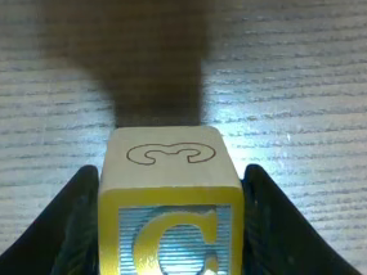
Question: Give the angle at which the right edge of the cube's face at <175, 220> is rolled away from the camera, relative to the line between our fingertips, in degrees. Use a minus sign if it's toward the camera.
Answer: 1

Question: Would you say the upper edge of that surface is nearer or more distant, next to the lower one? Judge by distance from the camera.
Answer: nearer

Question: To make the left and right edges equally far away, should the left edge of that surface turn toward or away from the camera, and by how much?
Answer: turn it away from the camera by 3°

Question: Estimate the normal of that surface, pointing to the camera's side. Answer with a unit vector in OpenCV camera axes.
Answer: [0.07, 0.27, -0.96]

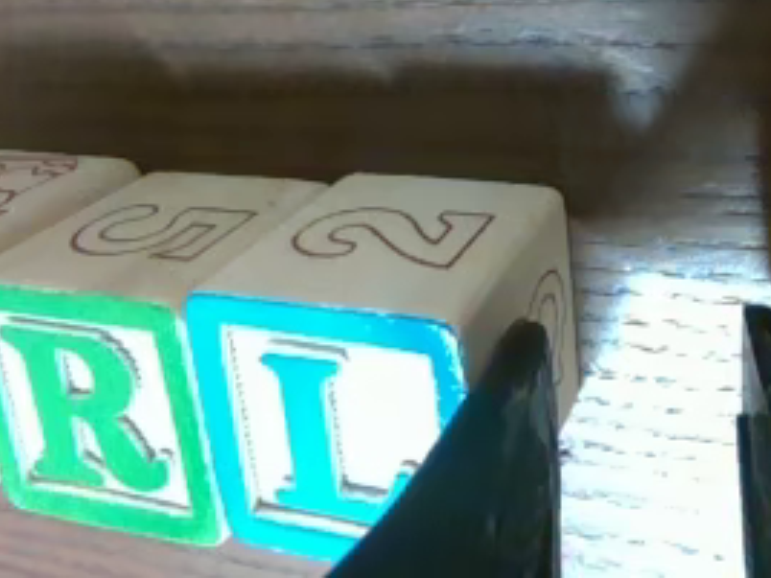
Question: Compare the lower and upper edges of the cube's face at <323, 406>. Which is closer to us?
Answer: the upper edge

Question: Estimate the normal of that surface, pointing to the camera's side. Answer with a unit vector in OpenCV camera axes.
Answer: [-0.45, 0.46, -0.77]

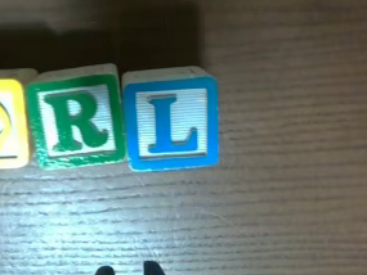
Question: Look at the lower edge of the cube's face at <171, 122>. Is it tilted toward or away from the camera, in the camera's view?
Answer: away from the camera

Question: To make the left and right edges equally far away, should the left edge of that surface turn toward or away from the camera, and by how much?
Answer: turn it away from the camera by 8°

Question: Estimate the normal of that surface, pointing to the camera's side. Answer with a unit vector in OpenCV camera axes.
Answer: [0.16, 0.27, -0.95]

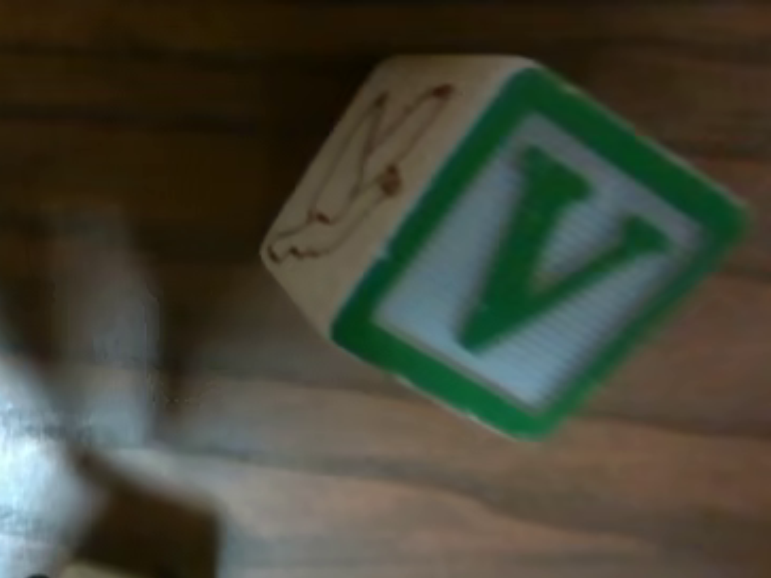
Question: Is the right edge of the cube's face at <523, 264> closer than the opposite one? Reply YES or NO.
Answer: NO

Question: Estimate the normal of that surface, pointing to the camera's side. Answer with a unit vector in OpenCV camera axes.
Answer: [0.35, 0.30, -0.89]

